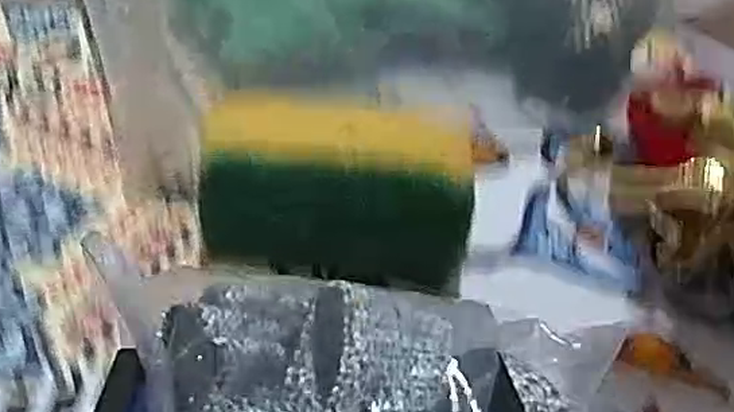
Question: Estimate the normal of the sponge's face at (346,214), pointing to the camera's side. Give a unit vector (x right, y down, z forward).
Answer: [0.01, 0.54, -0.84]

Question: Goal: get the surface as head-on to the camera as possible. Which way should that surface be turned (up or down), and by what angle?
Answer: turn it up by 33°

